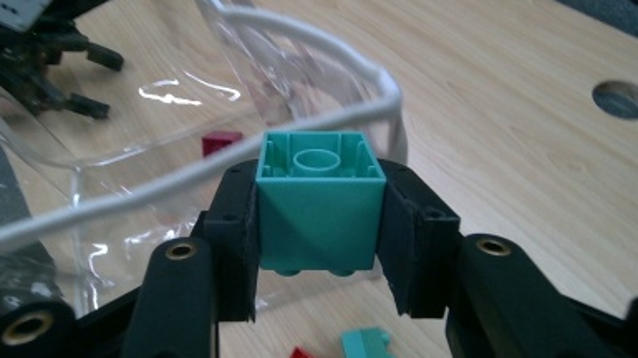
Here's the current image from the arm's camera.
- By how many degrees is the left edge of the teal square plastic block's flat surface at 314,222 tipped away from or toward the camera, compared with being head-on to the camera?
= 3 deg toward
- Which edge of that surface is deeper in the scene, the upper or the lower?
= lower
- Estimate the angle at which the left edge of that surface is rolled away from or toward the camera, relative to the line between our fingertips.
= 1 deg away
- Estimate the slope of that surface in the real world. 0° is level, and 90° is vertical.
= 48 deg
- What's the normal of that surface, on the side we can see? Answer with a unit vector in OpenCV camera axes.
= (0.07, 0.34, -0.94)
